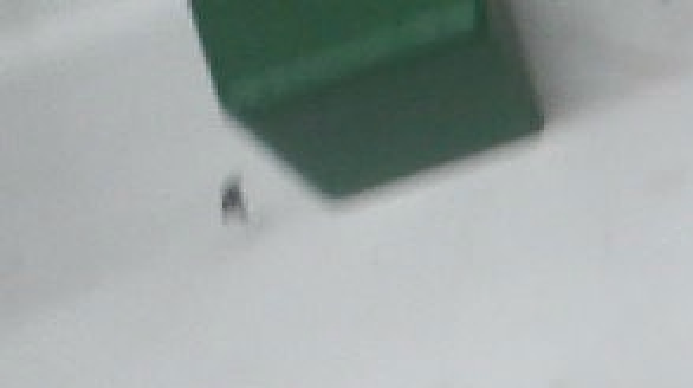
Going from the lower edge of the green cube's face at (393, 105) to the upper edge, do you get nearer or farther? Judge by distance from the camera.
Nearer.
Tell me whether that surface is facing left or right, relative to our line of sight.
Right.
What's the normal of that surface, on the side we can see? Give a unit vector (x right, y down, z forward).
[0.22, 0.88, -0.43]
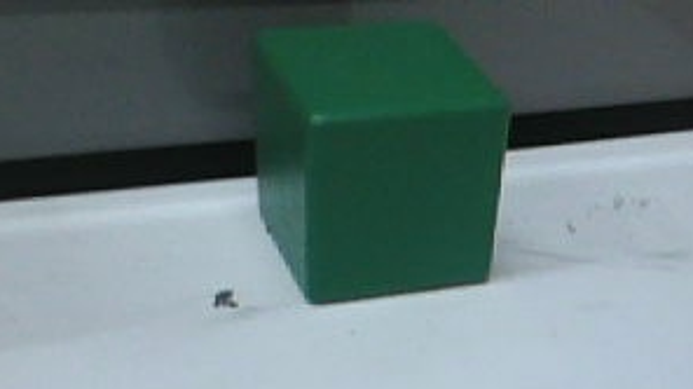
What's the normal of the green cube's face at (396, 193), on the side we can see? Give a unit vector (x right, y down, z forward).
[0.27, 0.47, -0.84]
